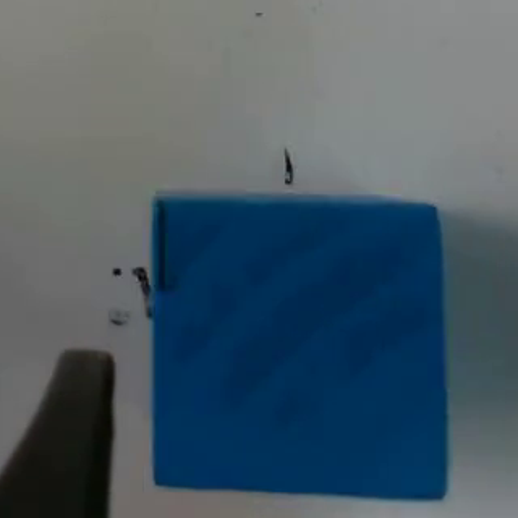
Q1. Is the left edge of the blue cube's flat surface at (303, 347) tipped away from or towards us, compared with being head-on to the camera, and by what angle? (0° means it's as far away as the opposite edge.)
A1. towards by 7°

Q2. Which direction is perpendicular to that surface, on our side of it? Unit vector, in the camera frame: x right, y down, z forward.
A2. x=0.08, y=0.02, z=-1.00

